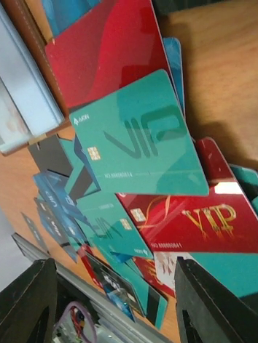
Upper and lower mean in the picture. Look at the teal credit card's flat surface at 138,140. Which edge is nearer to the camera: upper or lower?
the upper edge

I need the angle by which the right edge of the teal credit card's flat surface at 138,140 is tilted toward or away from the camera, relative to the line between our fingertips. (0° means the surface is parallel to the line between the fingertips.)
toward the camera by 48°

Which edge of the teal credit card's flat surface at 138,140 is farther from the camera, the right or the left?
the left edge

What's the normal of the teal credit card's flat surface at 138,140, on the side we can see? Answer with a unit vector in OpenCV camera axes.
[-0.72, 0.44, -0.55]

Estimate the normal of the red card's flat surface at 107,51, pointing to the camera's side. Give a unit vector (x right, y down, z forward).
[-0.72, 0.43, -0.54]

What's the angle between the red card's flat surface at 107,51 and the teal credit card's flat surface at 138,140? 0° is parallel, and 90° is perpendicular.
1°

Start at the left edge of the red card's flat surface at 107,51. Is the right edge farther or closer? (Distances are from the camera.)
closer

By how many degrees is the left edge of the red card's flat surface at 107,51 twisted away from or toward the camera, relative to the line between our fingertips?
away from the camera by 48°

